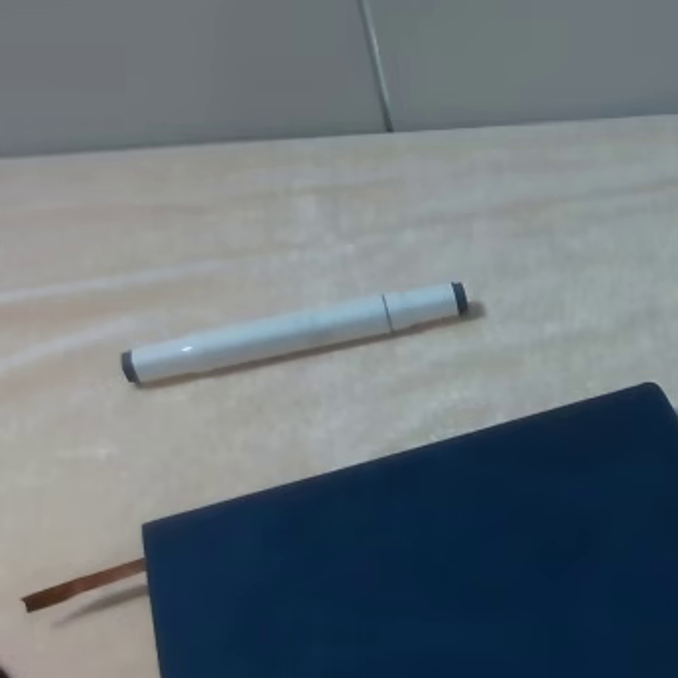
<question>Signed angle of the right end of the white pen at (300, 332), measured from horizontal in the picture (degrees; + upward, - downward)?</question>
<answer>12</answer>
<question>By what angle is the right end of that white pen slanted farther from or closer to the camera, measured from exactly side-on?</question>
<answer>closer to the camera by 3°</answer>
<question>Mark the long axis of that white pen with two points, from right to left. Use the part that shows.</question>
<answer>(466, 296) and (122, 369)</answer>
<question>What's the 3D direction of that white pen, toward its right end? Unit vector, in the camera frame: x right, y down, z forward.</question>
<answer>(0.97, -0.23, -0.02)</answer>
